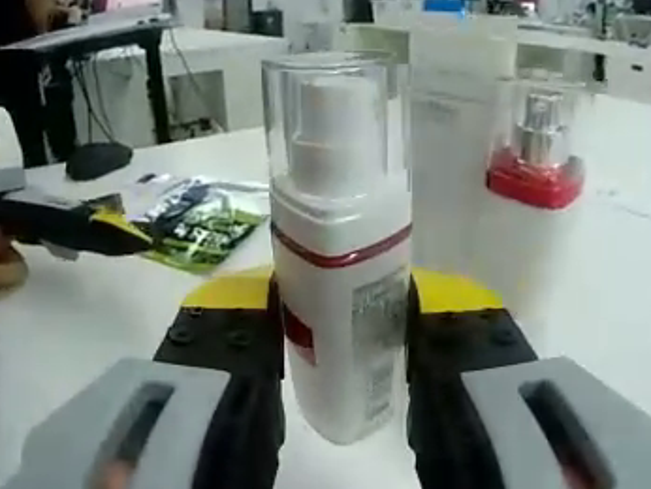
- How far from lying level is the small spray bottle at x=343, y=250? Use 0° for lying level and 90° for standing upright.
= 83°
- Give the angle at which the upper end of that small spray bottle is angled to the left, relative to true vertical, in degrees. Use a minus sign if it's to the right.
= 3
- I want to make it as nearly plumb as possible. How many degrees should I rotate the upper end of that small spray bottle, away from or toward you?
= turn it toward me by 7°
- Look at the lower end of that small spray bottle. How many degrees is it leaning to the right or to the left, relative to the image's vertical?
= right by 4°
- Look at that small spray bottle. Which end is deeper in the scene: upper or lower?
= lower
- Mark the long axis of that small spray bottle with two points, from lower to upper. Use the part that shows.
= x=356, y=442 and x=331, y=53
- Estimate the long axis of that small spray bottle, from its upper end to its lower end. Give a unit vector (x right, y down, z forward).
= x=0.07, y=0.89, z=0.46
